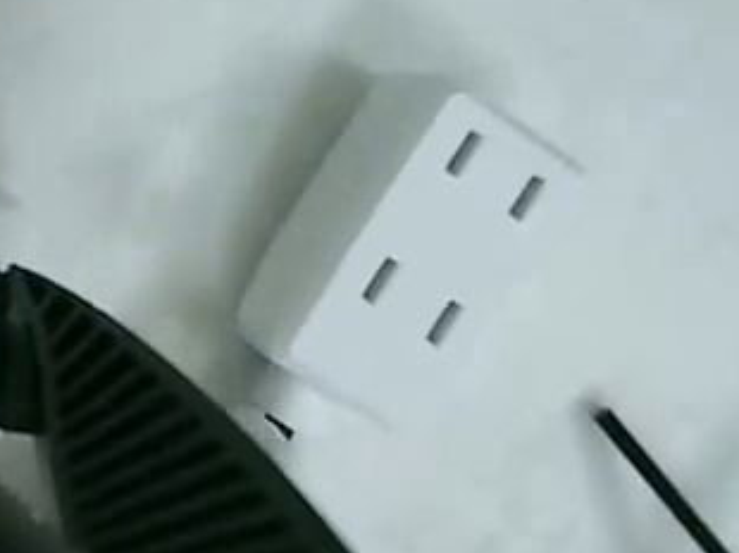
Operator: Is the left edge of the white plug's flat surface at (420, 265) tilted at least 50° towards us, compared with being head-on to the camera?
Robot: No
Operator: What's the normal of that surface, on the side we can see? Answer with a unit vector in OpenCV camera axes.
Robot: x=0.47, y=0.23, z=-0.85
